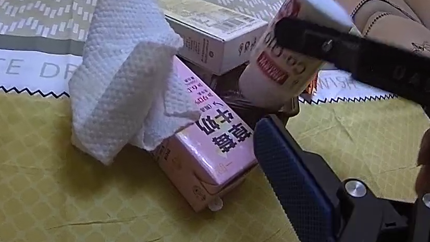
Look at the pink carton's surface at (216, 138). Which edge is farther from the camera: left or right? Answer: right
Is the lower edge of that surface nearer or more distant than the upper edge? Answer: nearer
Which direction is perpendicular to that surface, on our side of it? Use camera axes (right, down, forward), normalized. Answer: [0.29, -0.64, -0.71]
